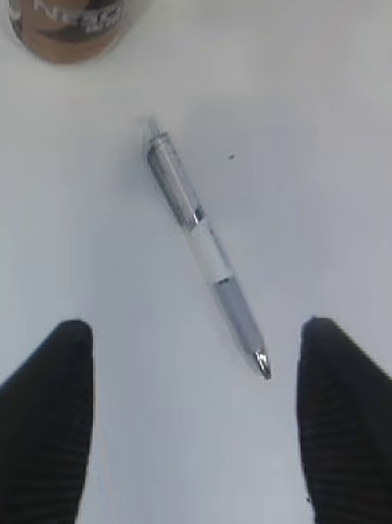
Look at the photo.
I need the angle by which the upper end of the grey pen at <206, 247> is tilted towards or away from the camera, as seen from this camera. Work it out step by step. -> Ends: upper <146, 123>; lower <269, 377>
Axis, lower to upper (right, down, forward): (-0.44, -0.90, -0.02)
Result: 1° towards the camera.
